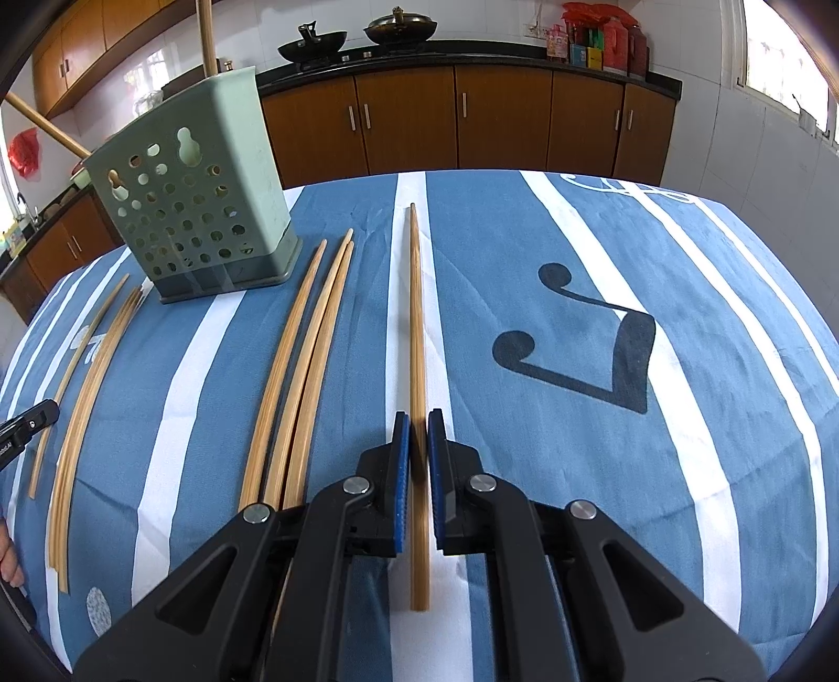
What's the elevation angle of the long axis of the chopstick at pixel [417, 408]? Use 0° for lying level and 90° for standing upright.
1°

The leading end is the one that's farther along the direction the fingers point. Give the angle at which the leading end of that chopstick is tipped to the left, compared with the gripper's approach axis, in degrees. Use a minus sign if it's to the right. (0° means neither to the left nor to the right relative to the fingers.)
1

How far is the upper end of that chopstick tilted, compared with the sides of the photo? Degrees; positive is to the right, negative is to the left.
-1

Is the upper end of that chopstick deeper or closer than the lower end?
deeper

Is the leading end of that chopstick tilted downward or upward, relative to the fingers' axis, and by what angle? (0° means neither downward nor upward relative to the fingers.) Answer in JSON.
{"direction": "up", "degrees": 34}

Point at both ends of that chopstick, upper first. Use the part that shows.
[415, 203] and [421, 610]

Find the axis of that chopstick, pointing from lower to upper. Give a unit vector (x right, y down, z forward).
x=-0.02, y=-0.76, z=0.65

